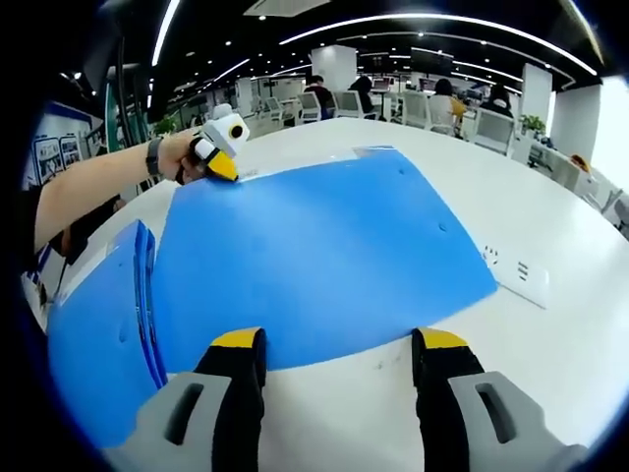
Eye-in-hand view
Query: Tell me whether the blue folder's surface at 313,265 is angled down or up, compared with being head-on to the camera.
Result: up
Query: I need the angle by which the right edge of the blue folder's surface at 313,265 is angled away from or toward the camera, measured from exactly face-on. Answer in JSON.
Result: {"direction": "toward", "degrees": 6}
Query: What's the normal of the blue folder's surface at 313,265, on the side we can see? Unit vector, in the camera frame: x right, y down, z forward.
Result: x=-0.08, y=-0.67, z=-0.74
